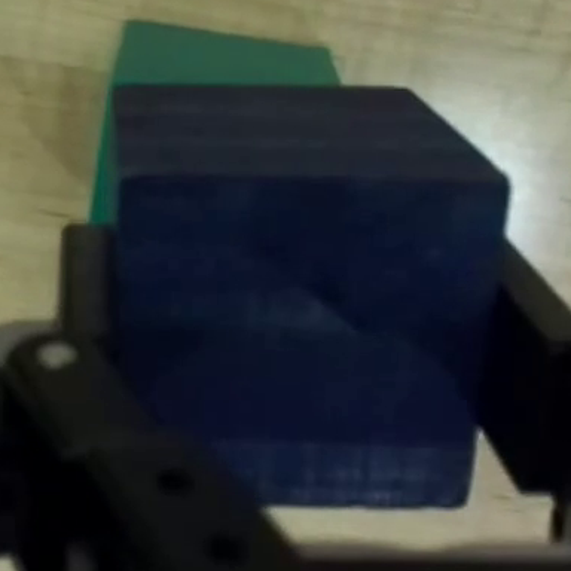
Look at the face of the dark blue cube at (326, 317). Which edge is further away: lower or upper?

the lower edge

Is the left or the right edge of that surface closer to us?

the left edge

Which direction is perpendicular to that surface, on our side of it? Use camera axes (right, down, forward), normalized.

[0.16, 0.32, -0.93]

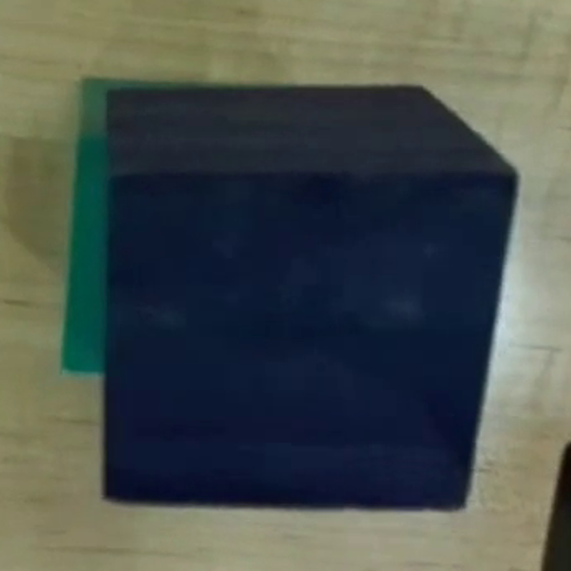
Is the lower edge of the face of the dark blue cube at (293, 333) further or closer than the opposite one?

further

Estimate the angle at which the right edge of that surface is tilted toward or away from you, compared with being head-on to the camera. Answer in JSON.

{"direction": "away", "degrees": 10}

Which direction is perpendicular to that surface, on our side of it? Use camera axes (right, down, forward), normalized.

[0.16, 0.33, -0.93]

